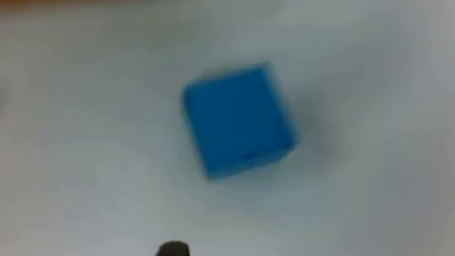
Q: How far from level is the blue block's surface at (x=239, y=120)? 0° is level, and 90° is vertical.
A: 0°
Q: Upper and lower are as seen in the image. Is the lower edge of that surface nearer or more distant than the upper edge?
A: Nearer
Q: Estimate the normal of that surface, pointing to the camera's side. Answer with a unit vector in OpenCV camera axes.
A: [0.09, -0.31, -0.95]
